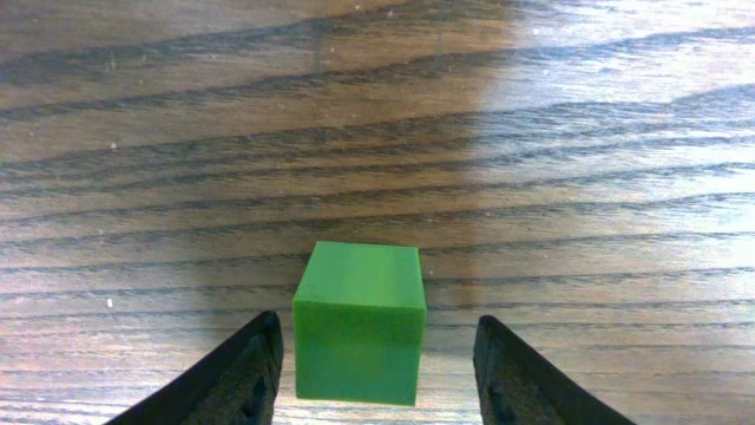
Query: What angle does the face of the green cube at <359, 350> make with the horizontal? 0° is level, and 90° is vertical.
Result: 3 deg.
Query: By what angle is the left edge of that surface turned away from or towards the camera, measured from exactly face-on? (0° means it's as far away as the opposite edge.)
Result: Away from the camera by 5 deg.
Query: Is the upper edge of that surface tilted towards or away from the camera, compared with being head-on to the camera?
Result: Towards the camera.
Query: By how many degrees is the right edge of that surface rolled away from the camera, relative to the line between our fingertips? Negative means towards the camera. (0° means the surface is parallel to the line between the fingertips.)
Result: -1
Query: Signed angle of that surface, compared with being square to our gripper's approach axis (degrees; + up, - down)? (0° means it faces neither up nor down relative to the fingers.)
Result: 10
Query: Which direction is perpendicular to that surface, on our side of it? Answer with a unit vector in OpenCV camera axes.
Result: x=-0.02, y=0.31, z=-0.95
